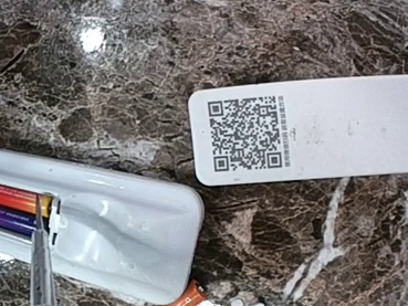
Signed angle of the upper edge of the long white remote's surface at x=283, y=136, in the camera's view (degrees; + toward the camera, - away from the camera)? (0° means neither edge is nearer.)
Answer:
-3
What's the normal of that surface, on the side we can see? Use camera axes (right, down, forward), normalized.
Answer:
(-0.06, -0.01, -1.00)
